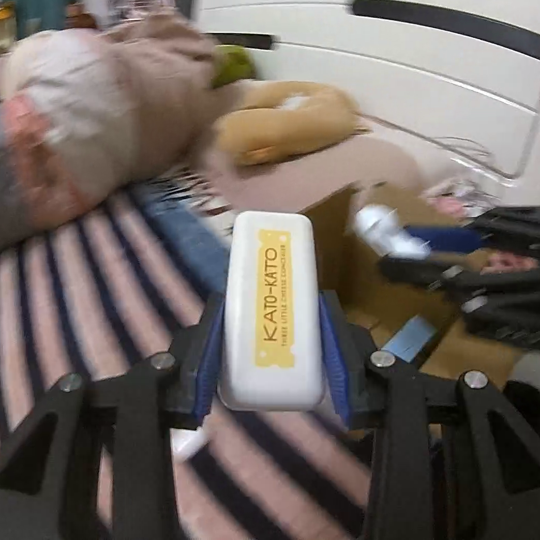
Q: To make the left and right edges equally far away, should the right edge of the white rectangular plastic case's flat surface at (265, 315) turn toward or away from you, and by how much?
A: Turn it toward me by 4 degrees
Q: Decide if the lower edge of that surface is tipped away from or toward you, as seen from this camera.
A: Toward me
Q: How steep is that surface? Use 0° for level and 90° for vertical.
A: 19 degrees
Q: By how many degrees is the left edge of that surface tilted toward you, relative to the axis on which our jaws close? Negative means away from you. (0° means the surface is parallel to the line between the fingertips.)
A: 4
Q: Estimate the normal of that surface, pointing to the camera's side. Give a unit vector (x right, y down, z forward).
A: [0.07, -0.46, -0.89]
